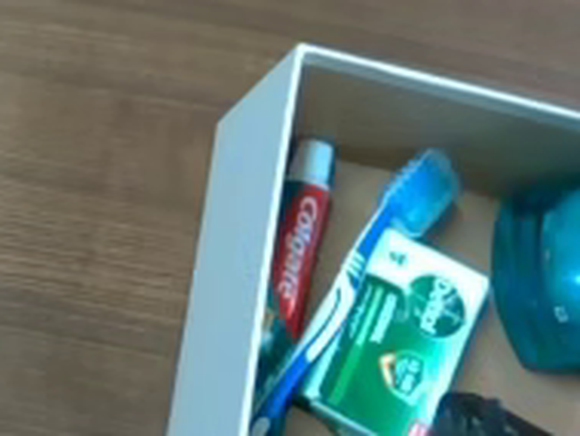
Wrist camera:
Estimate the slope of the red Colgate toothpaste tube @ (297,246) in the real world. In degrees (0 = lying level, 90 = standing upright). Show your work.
Ends: upper (318,141); lower (276,354)
Axis, lower to upper (right, down, forward): [0.20, -0.94, 0.27]
Up: [0.35, -0.24, -0.90]
Result: 3 degrees
